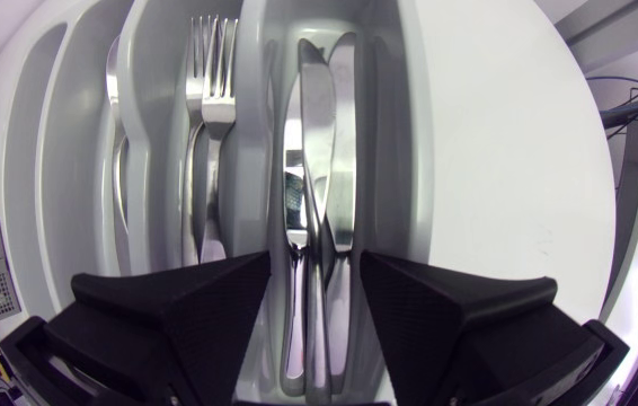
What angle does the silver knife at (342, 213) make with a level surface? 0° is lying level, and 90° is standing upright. 1°
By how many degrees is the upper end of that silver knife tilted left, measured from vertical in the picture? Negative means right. -2
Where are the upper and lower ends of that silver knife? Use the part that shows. (343, 33) and (333, 392)
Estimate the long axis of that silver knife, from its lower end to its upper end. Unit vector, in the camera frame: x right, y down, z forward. (0.02, -1.00, -0.02)
